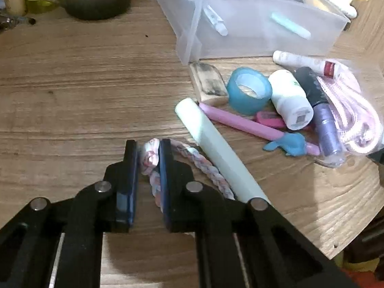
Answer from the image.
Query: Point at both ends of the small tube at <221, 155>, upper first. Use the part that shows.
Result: <179, 102> and <262, 208>
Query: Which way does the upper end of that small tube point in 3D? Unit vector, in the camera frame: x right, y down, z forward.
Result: [-0.56, -0.76, 0.33]
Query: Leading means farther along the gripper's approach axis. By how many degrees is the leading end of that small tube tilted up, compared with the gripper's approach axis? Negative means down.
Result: 32
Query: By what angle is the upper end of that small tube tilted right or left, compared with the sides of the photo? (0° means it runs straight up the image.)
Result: left by 38°
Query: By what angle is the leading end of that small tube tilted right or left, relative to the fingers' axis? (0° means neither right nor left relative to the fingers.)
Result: left by 31°
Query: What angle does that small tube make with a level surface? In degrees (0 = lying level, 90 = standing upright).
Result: 4°
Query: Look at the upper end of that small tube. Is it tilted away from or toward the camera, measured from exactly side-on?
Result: away
